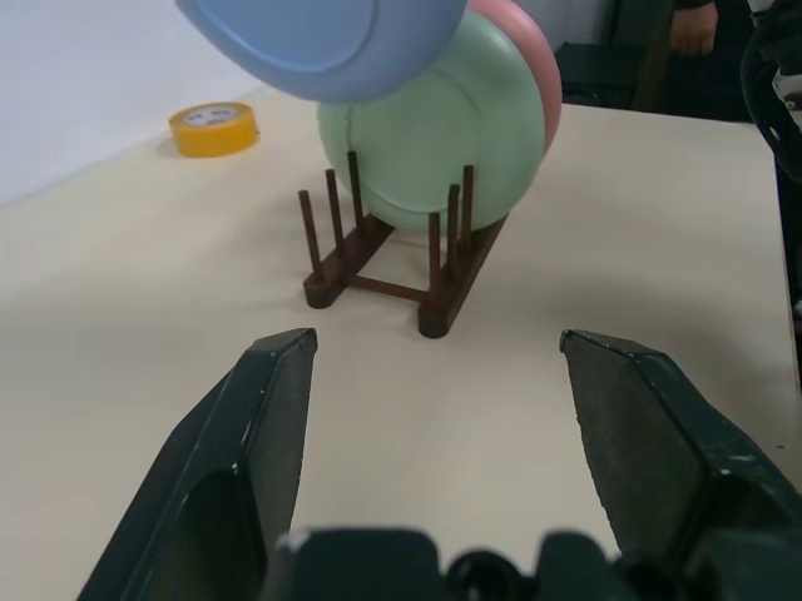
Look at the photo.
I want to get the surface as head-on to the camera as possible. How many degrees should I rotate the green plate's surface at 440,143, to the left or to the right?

turn it to the right by 15°

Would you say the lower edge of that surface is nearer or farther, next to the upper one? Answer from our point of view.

farther

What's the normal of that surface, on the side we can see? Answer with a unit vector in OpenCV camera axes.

[-0.32, 0.56, -0.76]

